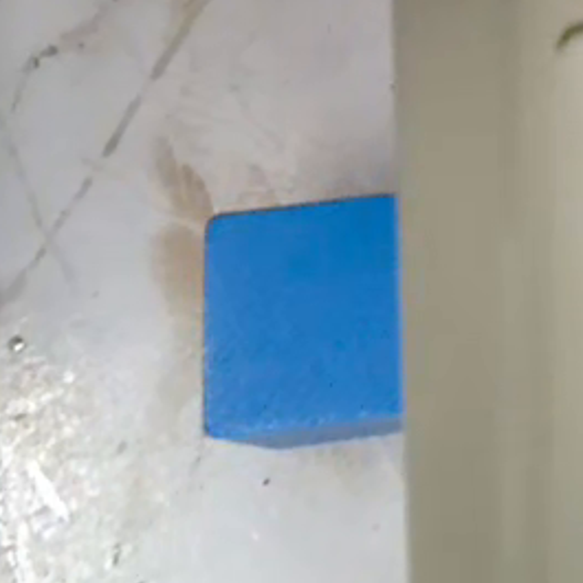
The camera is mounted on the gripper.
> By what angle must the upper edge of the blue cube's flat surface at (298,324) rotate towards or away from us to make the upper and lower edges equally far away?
Turn it 6 degrees towards us.
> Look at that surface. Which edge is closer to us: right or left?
The right edge.
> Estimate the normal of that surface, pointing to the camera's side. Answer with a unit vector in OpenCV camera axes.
x=-0.31, y=-0.13, z=-0.94
